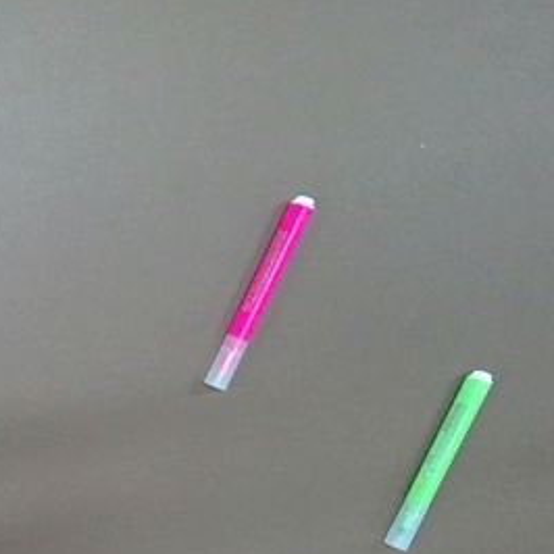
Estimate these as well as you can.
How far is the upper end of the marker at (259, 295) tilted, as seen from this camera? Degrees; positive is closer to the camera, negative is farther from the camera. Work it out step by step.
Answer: Ends: upper (306, 195); lower (215, 387)
Axis, lower to upper (right, down, forward): [0.38, -0.91, 0.16]
Result: -8
